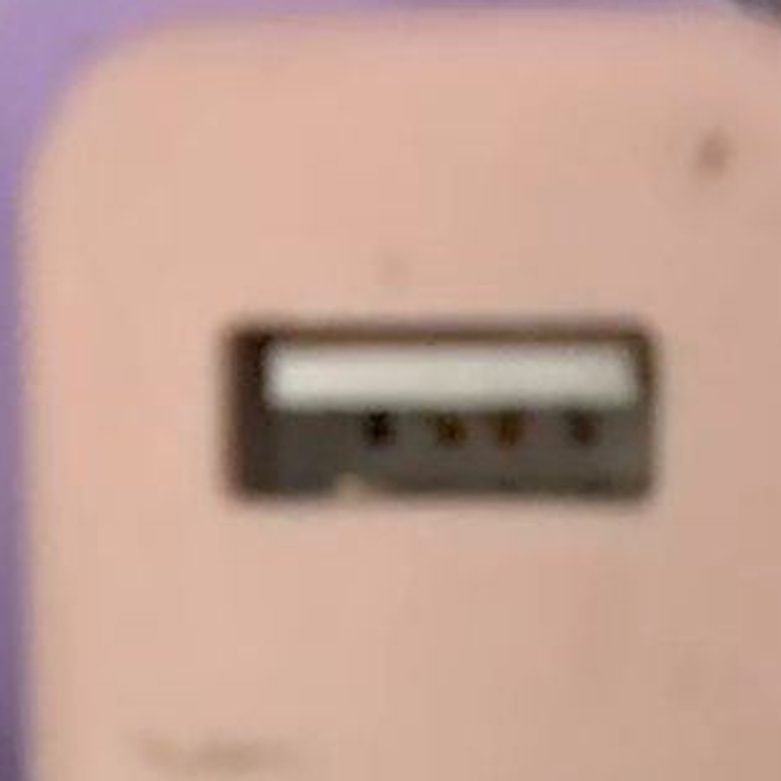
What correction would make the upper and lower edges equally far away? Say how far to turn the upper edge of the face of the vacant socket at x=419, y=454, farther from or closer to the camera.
turn it 5° farther from the camera
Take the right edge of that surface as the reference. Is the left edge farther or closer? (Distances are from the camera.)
farther
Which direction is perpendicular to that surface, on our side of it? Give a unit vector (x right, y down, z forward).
[-0.18, 0.05, -0.98]
